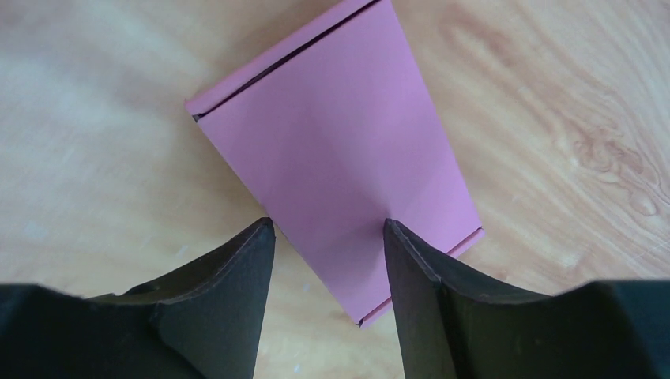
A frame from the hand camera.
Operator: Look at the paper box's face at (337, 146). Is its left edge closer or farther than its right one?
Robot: closer
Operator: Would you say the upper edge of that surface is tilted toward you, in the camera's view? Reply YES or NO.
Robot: YES
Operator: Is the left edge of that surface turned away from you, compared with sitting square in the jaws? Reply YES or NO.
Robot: NO
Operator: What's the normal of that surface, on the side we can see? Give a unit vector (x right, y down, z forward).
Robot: x=0.31, y=0.34, z=-0.89
